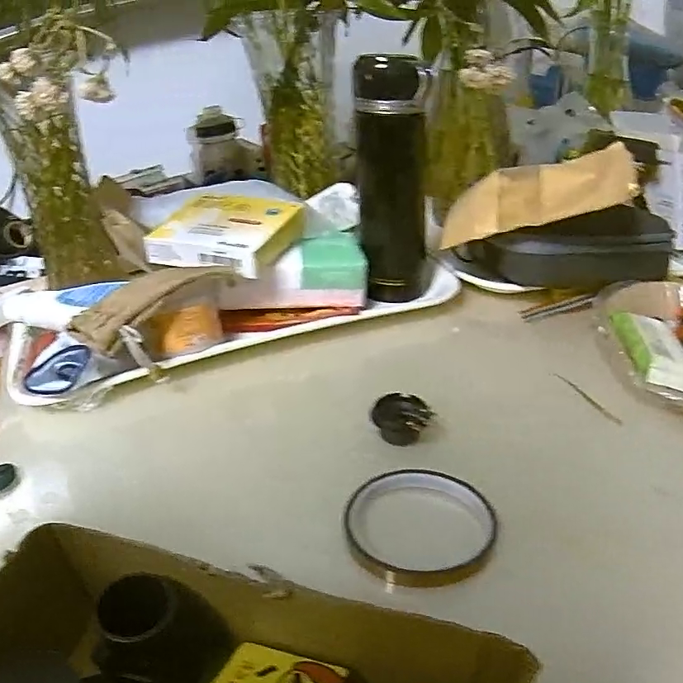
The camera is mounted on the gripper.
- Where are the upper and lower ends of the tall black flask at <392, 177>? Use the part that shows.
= <386, 54> and <395, 302>
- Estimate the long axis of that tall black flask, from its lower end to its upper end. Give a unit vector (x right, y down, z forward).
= [-0.04, -0.87, -0.49]
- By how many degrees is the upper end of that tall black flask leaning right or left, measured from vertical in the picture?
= left by 2°
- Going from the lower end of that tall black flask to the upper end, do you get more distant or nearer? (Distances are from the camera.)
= nearer
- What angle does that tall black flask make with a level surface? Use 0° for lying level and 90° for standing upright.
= 89°
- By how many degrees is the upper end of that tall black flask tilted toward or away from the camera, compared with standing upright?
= away by 1°
